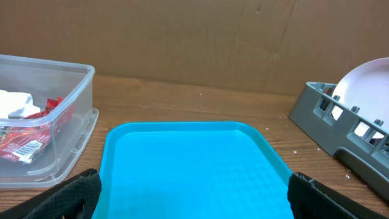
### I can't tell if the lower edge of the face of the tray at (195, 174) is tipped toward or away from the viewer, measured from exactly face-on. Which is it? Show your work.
Normal (right, down, forward): x=0.16, y=-0.86, z=-0.48
Result: toward the viewer

